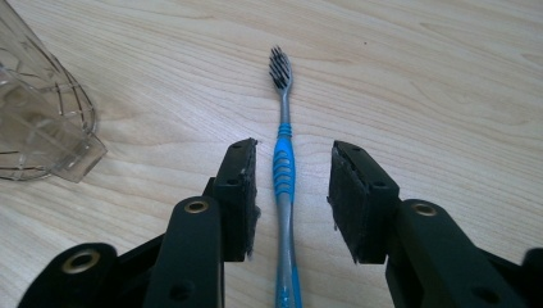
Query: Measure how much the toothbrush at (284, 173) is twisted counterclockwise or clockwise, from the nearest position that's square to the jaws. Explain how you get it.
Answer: Ends: upper (282, 46); lower (286, 307)
Axis, lower to upper (right, down, forward): x=0.01, y=-0.90, z=0.43
Fingers: x=-0.01, y=-0.31, z=0.95
Result: 0°
